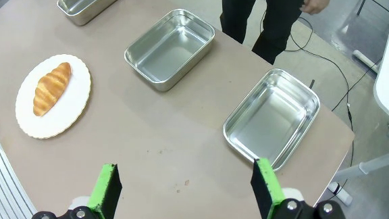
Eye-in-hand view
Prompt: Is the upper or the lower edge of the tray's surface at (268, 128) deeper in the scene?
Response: Upper.

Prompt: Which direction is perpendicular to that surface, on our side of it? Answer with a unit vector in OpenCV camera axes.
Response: [-0.03, -0.37, -0.93]

